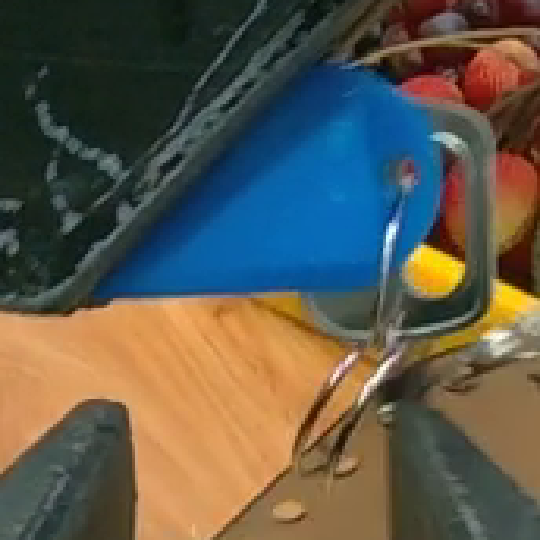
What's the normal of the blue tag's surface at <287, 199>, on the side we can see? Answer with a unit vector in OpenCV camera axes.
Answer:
[-0.15, 0.25, -0.96]
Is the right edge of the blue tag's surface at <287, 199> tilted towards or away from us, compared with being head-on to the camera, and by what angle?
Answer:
Towards by 8 degrees
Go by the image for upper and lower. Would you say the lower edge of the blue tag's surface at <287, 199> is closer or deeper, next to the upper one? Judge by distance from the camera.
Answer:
Deeper
